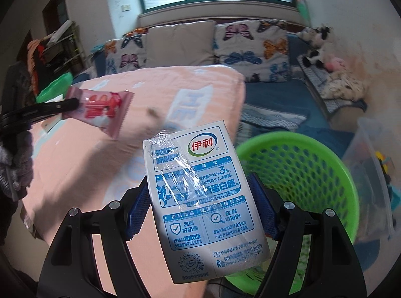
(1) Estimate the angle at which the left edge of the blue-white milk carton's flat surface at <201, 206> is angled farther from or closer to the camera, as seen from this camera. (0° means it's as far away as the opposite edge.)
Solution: farther by 2 degrees
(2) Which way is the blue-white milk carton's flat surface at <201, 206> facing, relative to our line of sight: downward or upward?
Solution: up
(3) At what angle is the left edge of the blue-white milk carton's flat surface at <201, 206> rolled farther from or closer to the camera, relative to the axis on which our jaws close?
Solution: farther by 2 degrees
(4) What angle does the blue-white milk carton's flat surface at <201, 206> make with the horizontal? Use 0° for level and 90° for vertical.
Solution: 10 degrees
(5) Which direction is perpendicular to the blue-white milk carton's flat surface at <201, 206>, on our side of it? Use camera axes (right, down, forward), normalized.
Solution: (-0.04, -0.49, -0.87)
